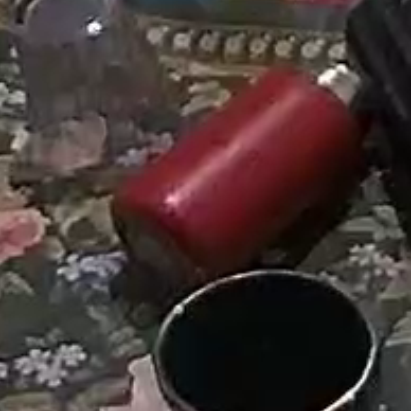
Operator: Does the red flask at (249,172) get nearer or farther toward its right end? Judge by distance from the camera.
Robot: Farther.
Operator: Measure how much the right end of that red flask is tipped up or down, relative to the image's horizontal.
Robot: 39° up.
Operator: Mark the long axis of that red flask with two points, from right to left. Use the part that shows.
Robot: (361,80) and (135,261)
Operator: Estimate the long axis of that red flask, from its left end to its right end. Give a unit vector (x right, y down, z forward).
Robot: x=0.69, y=-0.58, z=0.43
